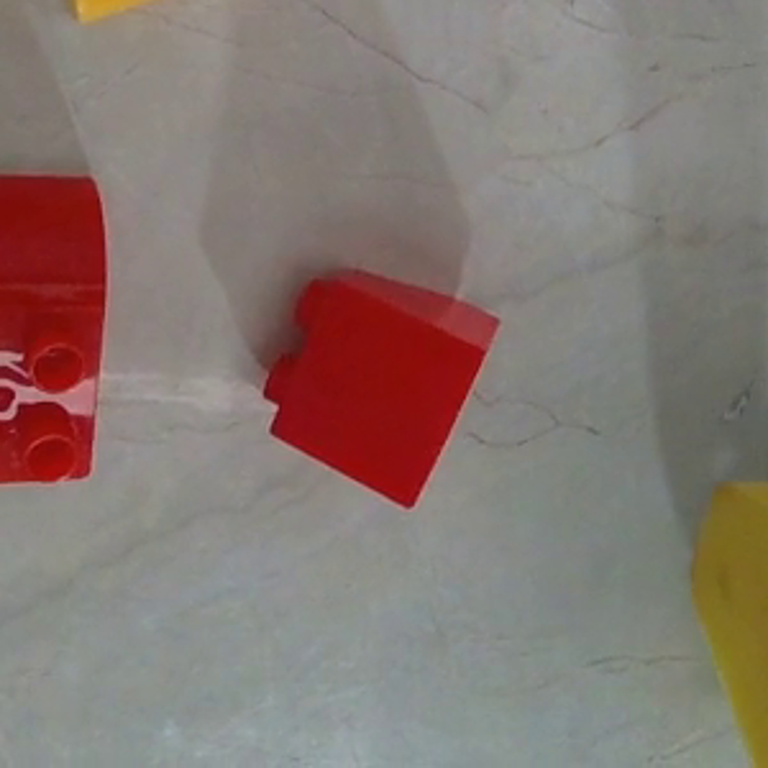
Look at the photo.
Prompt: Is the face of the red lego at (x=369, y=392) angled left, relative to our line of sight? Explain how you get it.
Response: Normal (right, down, forward): (-0.16, 0.20, -0.97)
Result: Yes

